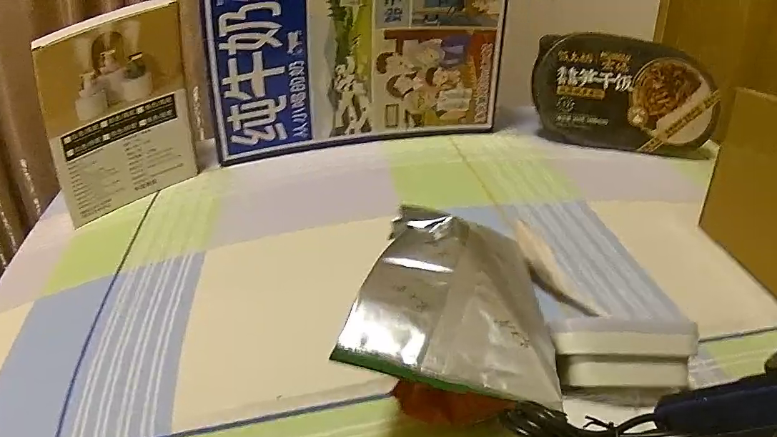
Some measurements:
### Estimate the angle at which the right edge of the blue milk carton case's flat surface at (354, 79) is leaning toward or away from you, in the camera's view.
away by 9°

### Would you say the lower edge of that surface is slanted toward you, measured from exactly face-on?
no

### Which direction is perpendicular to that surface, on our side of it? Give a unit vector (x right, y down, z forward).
(0.21, 0.44, -0.87)

